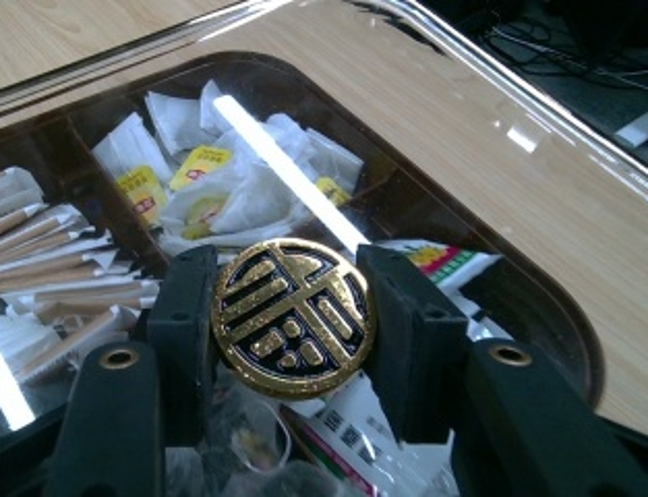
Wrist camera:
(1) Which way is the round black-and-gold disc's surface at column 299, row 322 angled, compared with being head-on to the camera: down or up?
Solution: Up
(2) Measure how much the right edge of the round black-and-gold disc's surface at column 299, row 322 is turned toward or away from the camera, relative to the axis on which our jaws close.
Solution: Toward by 3 degrees
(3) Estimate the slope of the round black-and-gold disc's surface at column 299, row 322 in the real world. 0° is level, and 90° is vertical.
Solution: 7 degrees
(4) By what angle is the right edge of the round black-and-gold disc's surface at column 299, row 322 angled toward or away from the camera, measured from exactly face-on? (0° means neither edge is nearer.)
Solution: Away by 3 degrees
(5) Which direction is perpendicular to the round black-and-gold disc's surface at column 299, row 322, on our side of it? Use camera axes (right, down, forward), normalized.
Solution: (0.10, -0.50, -0.86)
